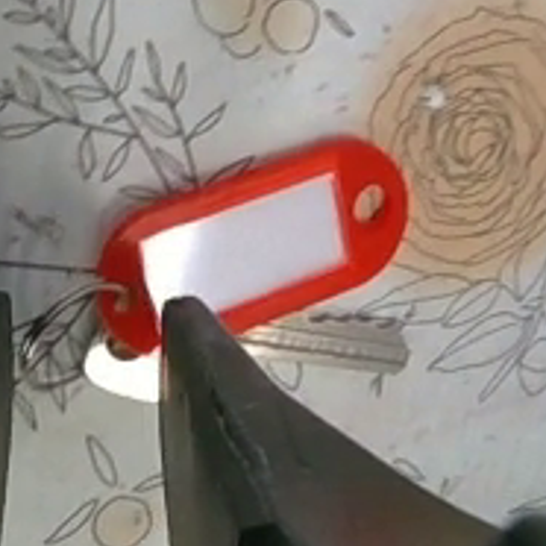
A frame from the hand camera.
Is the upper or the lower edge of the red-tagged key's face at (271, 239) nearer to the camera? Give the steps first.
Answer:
Normal (right, down, forward): x=0.49, y=0.29, z=-0.82
Result: the upper edge
